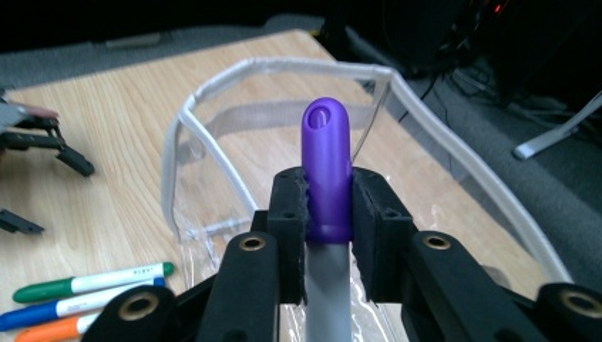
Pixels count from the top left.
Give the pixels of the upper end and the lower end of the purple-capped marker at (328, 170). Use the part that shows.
(325, 97) and (331, 243)
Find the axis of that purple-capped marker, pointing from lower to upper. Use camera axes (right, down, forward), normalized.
(-0.02, -0.97, 0.24)
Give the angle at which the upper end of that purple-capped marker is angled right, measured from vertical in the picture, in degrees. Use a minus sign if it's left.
-2
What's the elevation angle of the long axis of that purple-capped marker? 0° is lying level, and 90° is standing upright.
20 degrees
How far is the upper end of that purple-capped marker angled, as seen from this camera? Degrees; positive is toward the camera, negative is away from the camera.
-15
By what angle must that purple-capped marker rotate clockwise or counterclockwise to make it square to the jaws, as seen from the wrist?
turn it clockwise by 1 degree
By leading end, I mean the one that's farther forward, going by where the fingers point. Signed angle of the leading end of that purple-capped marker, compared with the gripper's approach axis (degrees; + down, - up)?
-58
